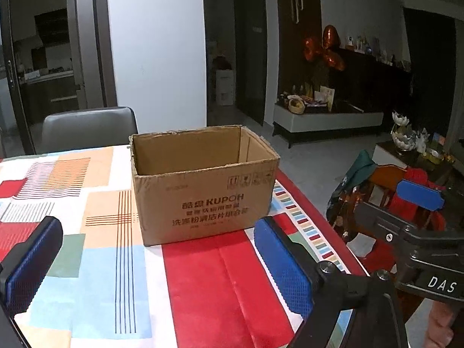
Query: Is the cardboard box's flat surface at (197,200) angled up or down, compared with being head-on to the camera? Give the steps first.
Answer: Normal (right, down, forward): x=0.38, y=0.55, z=-0.75
Result: Down
